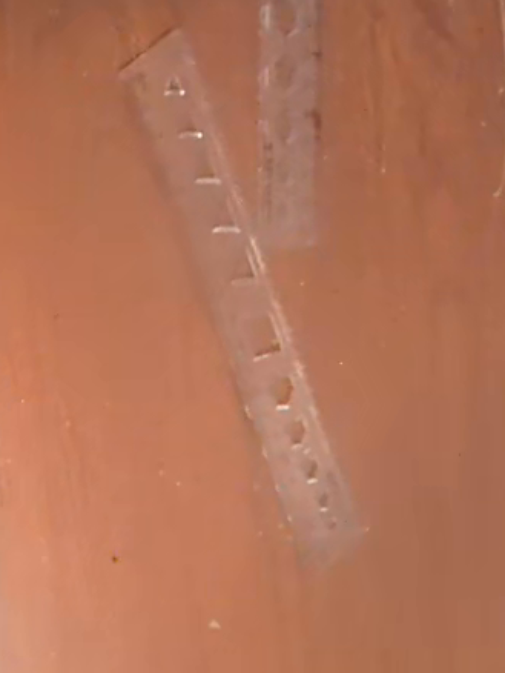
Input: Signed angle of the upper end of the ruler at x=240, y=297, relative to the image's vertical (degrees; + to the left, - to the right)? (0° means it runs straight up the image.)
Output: 20
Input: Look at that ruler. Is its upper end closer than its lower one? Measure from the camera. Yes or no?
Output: Yes
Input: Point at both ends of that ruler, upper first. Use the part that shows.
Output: x=147, y=43 and x=335, y=558
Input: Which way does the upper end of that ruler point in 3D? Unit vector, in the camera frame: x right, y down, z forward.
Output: x=-0.31, y=-0.83, z=-0.47
